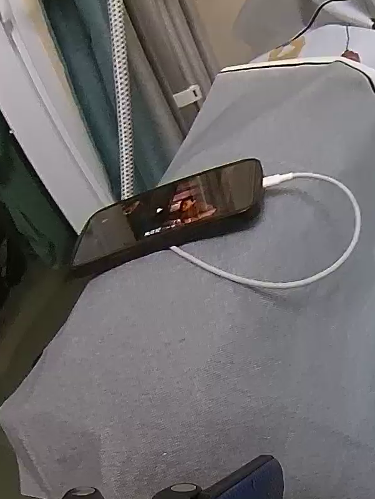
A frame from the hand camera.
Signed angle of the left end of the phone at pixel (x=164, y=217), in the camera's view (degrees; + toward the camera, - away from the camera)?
-21
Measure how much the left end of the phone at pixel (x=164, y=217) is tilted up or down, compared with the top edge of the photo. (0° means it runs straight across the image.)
Down by 20 deg
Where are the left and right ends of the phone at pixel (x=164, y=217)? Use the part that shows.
(x=66, y=256) and (x=266, y=184)
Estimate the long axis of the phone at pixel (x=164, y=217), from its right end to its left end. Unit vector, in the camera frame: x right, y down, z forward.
(-0.91, 0.27, 0.32)
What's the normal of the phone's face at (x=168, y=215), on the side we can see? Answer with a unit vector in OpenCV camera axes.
(-0.41, -0.72, -0.56)
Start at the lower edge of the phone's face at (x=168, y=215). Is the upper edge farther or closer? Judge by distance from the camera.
Farther
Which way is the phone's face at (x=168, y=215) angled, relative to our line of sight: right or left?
Left
